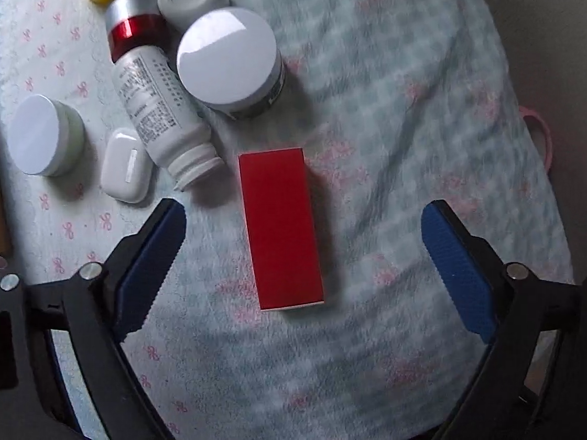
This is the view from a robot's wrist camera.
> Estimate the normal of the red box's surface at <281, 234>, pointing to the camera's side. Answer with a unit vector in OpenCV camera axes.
[0.05, 0.08, -1.00]
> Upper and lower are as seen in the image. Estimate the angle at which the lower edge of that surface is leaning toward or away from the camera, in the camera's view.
7° away.
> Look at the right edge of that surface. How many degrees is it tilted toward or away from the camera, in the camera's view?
0°.
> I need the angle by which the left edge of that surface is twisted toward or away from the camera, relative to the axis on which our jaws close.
4° toward.
